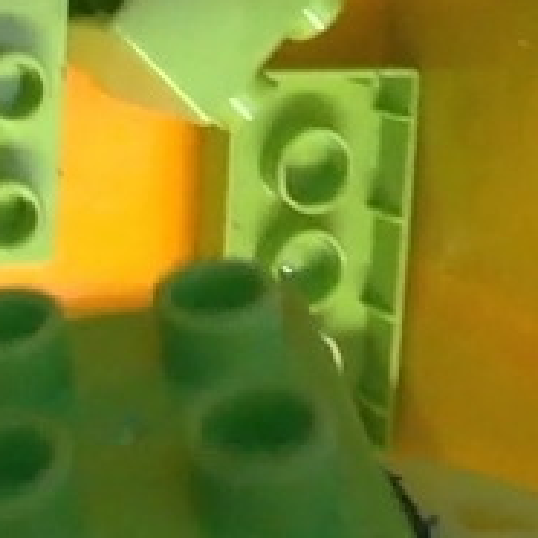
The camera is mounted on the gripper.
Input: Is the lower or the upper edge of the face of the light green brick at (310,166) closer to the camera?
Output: The upper edge.
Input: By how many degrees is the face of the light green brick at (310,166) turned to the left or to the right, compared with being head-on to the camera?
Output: 28° to the right.
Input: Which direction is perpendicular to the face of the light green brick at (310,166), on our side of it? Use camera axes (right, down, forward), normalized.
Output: x=0.43, y=0.29, z=-0.85
